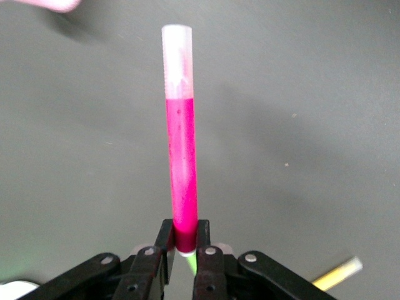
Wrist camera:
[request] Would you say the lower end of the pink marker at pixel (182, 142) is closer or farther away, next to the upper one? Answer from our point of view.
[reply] Farther away.
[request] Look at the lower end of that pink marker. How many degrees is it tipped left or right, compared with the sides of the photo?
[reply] Right by 3°.
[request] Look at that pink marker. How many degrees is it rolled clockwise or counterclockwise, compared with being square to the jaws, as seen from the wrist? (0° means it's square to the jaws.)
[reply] Counterclockwise by 1°.
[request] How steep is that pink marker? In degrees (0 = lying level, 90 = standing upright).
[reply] 10°.
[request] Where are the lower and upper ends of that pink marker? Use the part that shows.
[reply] (188, 255) and (175, 25)
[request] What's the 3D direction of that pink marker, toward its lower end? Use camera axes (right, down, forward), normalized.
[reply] x=0.04, y=0.98, z=0.19
